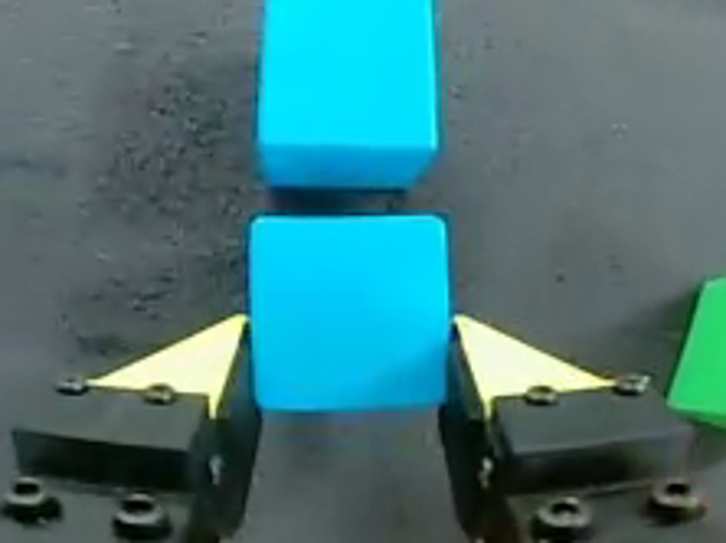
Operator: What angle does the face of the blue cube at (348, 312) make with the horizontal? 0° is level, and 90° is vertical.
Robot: 4 degrees
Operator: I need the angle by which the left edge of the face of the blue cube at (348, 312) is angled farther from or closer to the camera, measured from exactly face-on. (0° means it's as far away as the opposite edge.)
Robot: 2 degrees closer
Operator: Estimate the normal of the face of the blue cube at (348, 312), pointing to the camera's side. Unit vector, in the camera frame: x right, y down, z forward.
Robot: (0.06, -0.05, -1.00)
